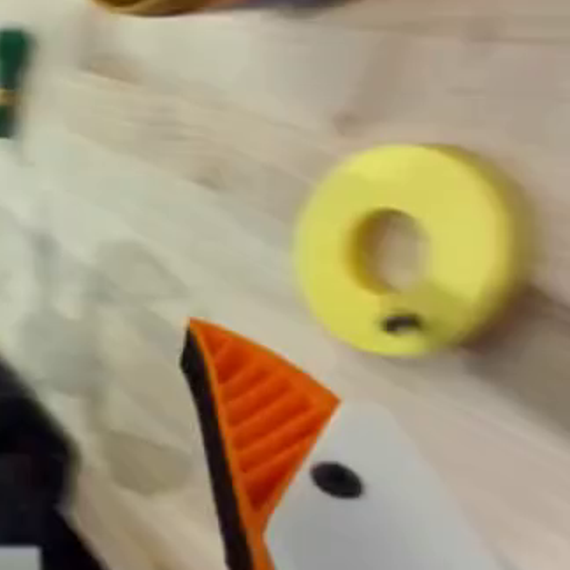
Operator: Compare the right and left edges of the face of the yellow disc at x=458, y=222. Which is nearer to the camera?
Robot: right
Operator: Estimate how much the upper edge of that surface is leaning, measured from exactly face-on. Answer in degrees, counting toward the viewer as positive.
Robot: 3
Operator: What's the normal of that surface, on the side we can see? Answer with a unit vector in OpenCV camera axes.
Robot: x=-0.65, y=0.11, z=-0.75
